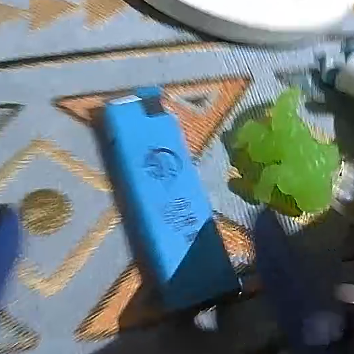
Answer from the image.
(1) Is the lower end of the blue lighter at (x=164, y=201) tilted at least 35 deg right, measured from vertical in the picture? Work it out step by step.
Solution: Ends: lower (x=196, y=311); upper (x=131, y=90)
Result: no
